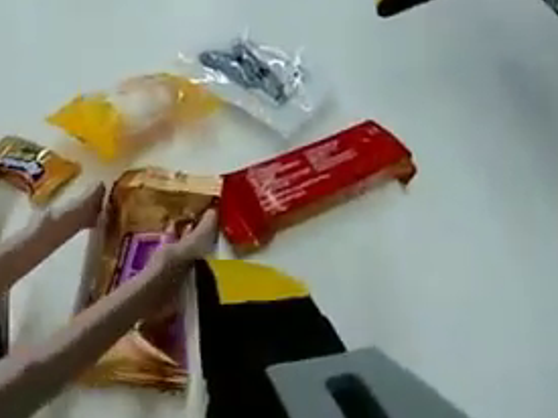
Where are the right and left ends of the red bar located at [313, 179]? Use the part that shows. [403, 132] and [219, 219]
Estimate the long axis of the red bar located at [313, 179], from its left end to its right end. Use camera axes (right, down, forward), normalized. (0.87, -0.36, 0.34)
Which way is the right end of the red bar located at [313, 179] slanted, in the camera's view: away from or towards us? away
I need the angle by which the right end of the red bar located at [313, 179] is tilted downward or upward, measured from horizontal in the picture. 25 degrees up
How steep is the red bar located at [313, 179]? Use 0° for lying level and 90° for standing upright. 3 degrees
